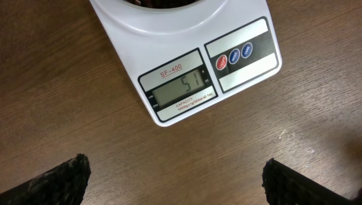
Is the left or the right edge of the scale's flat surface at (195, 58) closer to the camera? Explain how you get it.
Normal (right, down, forward): (0.14, 0.28, -0.95)
Result: Left.

